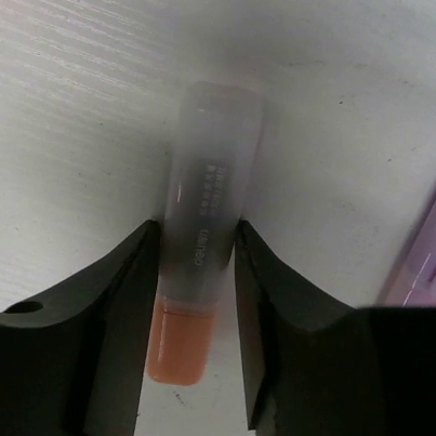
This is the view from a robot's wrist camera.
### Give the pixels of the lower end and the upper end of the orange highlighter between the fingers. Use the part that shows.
x=171, y=383 and x=227, y=85

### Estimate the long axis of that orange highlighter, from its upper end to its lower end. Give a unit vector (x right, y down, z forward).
(-0.18, 0.87, 0.45)

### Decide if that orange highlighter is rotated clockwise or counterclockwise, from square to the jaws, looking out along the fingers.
clockwise

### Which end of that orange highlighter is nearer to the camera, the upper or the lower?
upper

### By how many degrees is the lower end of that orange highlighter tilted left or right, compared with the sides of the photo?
11° left

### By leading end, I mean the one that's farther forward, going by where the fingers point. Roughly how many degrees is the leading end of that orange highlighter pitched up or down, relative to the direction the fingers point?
62° up

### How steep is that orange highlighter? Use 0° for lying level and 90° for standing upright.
7°

